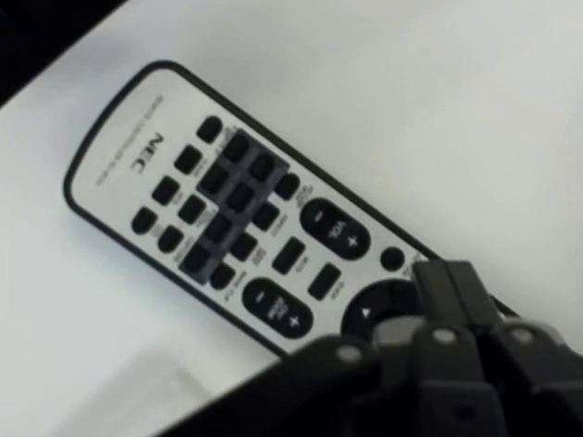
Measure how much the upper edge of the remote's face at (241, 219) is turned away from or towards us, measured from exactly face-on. 2 degrees towards
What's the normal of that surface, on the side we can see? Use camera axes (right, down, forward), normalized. [0.04, 0.04, -1.00]
